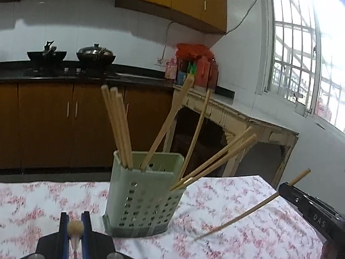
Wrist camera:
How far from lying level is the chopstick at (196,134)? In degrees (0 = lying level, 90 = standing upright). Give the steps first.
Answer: Ends: lower (179,179); upper (209,89)
Axis, upper to lower (right, down, forward): x=-0.36, y=0.93, z=-0.12
Up: x=0.26, y=-0.93, z=-0.26
Result: 67°
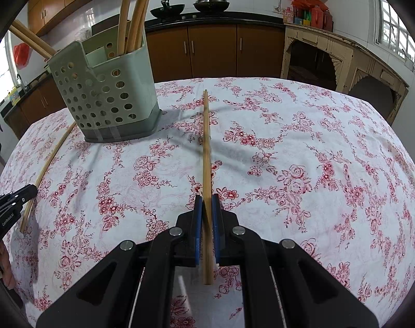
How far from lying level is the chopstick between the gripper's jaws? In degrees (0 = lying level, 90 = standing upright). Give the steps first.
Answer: Ends: upper (206,89); lower (208,284)
Axis, lower to upper (right, down, forward): x=-0.01, y=-0.77, z=0.64
Up: x=-0.04, y=-0.62, z=-0.78
Result: 1°
